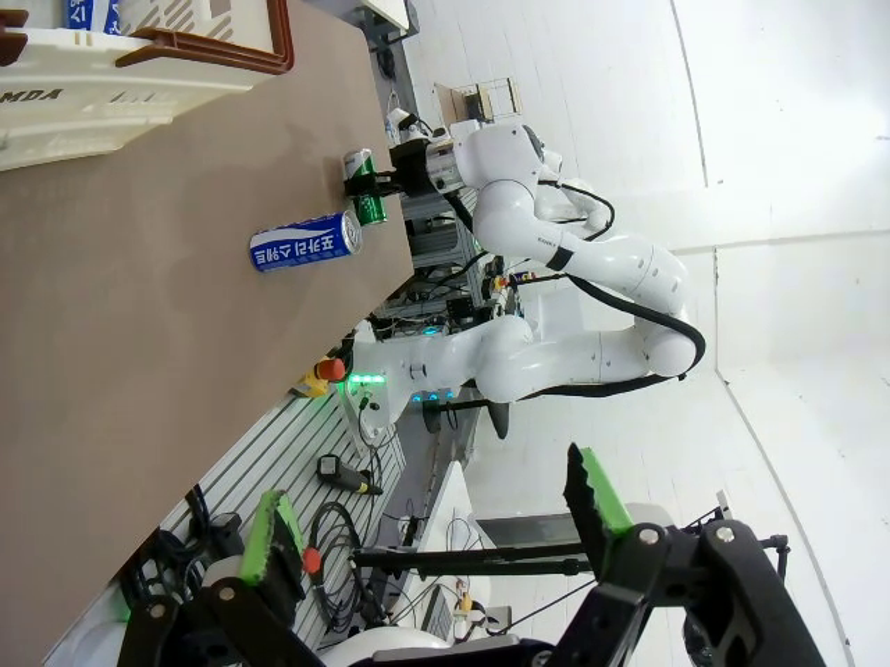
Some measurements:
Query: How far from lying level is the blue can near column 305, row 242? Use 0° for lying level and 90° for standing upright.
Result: 85°
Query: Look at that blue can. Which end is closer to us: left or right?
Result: right
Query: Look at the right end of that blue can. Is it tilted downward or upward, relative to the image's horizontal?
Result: up
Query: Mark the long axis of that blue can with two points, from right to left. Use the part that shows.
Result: column 361, row 231 and column 250, row 255
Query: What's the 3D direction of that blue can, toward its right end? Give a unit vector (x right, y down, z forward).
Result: (0.97, -0.13, -0.19)
